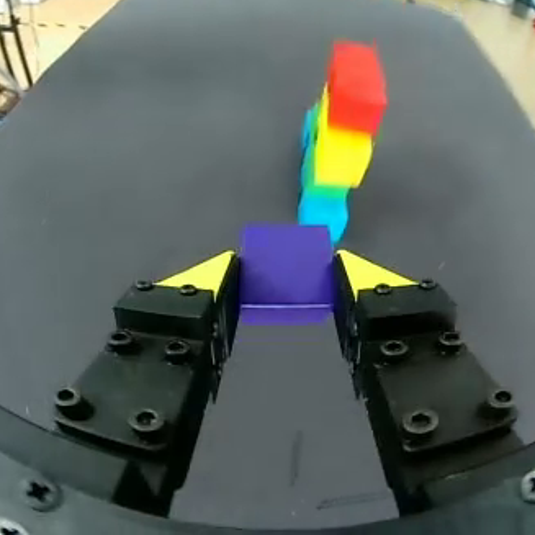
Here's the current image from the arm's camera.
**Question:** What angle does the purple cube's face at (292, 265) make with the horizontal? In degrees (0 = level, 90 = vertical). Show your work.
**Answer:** Normal (right, down, forward): [-0.05, -0.53, -0.84]
Up: [0.08, -0.42, -0.91]
Result: 10 degrees.

